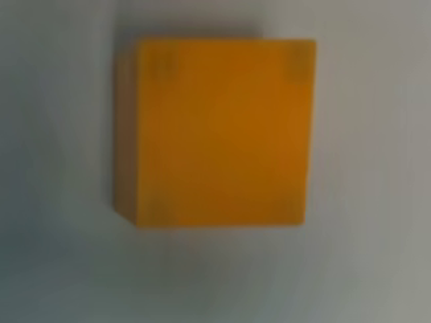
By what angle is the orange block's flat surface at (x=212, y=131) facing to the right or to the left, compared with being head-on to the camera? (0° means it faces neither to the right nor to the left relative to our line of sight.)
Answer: 7 degrees right.
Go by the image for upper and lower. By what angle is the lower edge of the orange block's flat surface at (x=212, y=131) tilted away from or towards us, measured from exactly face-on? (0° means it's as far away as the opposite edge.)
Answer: 2 degrees away.
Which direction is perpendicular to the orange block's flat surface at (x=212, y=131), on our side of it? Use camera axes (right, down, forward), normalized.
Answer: x=0.12, y=0.07, z=-0.99
